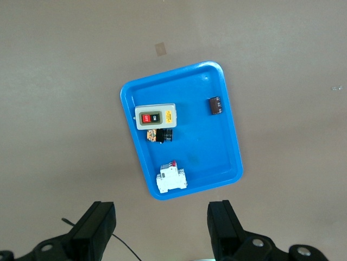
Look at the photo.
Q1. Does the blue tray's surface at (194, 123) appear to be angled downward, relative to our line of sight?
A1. Yes.

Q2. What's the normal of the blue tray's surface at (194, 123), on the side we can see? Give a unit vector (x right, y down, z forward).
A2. (0.00, 0.21, -0.98)

